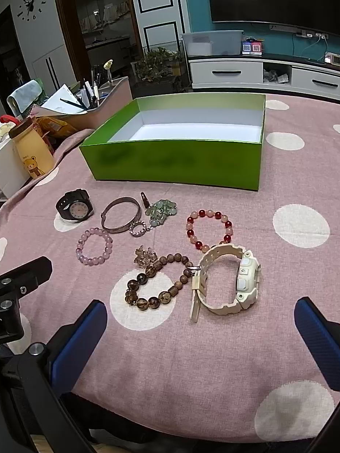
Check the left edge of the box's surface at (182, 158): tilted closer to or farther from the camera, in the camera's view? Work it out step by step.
Normal (right, down, forward): [-0.32, 0.77, -0.54]
Result: farther
